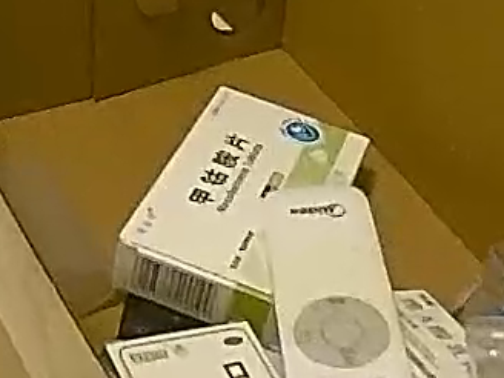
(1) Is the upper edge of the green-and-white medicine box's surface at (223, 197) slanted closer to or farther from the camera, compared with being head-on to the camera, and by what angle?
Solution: Farther by 52 deg.
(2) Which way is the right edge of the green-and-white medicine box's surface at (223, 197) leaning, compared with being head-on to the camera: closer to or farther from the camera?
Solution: Farther.
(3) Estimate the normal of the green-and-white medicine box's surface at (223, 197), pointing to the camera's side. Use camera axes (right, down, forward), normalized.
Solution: x=0.20, y=-0.78, z=-0.60
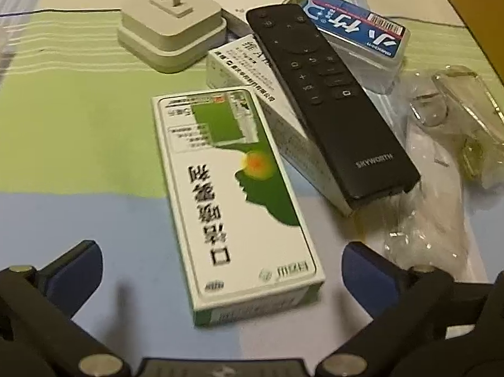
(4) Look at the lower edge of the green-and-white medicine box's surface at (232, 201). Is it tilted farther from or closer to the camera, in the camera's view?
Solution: Closer.
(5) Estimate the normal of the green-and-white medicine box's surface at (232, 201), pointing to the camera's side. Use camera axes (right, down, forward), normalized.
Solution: x=0.13, y=-0.52, z=-0.84
